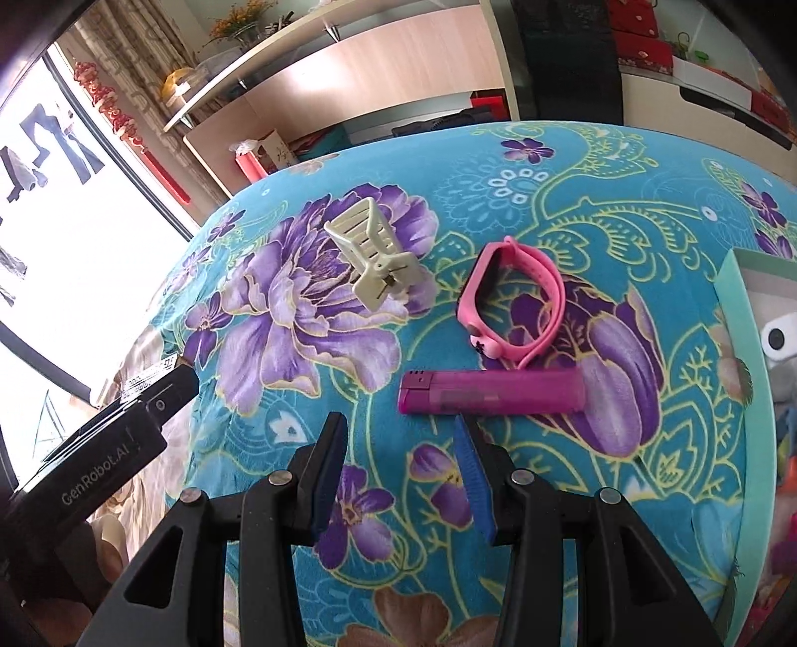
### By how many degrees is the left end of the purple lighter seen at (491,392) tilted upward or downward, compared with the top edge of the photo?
0 degrees

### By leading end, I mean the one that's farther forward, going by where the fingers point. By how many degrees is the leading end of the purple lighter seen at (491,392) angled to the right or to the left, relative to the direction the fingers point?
74 degrees left

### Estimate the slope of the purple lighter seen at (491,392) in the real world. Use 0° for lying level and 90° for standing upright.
4 degrees

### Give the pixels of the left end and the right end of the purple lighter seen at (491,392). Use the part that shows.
(398,391) and (585,390)

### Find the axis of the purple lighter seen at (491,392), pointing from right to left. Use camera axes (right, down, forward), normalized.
(-0.96, 0.03, 0.28)

